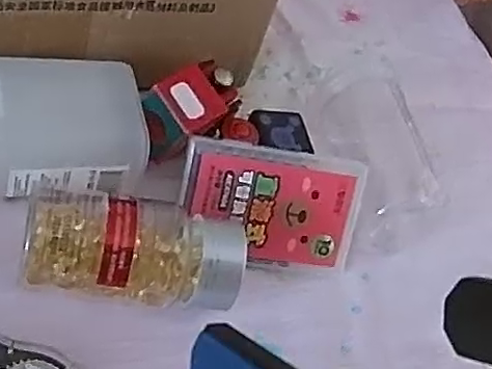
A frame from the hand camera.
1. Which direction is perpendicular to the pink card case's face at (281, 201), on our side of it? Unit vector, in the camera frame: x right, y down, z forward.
x=0.24, y=0.25, z=-0.94
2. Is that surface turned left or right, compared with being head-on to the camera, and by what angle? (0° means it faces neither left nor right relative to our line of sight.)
17° right
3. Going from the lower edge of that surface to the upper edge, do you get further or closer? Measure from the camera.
Closer
